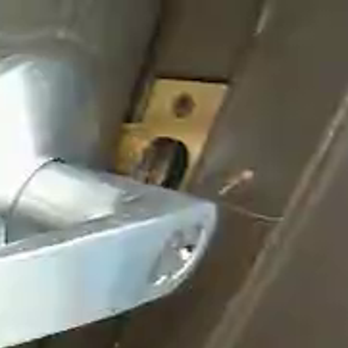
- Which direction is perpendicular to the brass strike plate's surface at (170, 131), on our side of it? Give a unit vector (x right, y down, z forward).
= [-0.65, -0.06, -0.75]
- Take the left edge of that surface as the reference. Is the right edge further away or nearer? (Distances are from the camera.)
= Nearer
